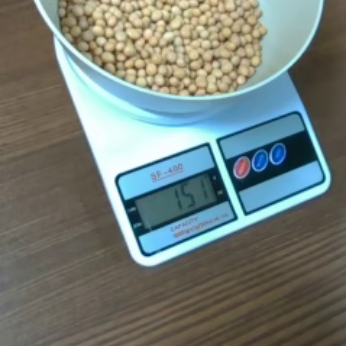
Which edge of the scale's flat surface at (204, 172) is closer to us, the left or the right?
Left

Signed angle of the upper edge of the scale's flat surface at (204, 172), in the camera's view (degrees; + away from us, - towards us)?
7

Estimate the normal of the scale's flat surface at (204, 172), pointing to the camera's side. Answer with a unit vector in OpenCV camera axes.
[0.18, -0.11, -0.98]

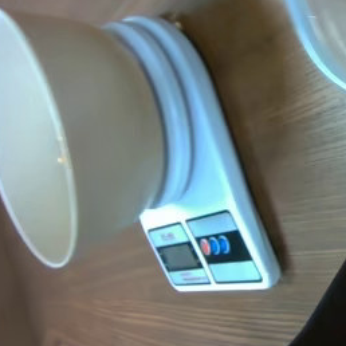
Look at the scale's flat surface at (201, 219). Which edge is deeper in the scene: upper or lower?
Lower

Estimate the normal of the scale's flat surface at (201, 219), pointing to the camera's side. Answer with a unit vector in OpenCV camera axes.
[-0.82, 0.38, -0.43]

